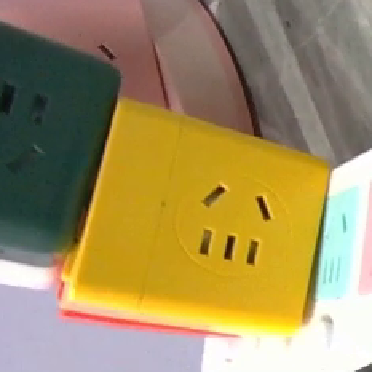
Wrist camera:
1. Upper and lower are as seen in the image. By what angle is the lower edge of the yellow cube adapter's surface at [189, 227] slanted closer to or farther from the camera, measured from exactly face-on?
closer by 5 degrees
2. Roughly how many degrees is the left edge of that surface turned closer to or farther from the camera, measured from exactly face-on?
closer by 9 degrees
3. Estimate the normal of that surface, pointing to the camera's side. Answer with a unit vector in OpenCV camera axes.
[0.16, -0.13, -0.98]
